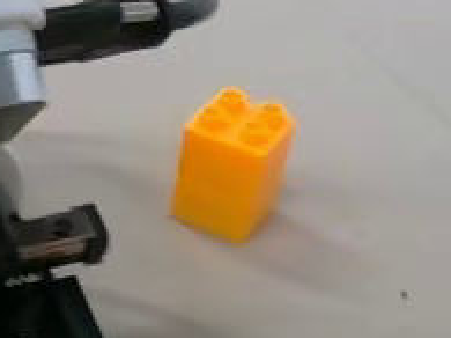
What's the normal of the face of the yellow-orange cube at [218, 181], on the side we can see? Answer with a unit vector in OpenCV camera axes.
[-0.32, 0.42, -0.85]
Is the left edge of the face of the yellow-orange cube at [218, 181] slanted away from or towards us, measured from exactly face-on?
away
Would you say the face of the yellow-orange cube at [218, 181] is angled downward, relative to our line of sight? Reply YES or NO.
YES
